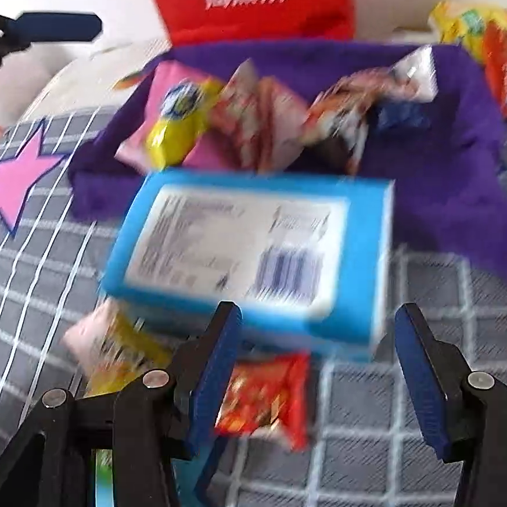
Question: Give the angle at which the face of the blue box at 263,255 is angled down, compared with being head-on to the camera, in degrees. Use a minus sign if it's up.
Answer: -26

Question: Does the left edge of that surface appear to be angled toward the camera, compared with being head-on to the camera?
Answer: No.

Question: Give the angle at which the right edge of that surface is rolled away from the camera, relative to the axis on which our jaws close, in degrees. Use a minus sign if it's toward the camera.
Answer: -5

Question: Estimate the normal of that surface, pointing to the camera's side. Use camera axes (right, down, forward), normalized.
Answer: [-0.24, -0.43, -0.87]

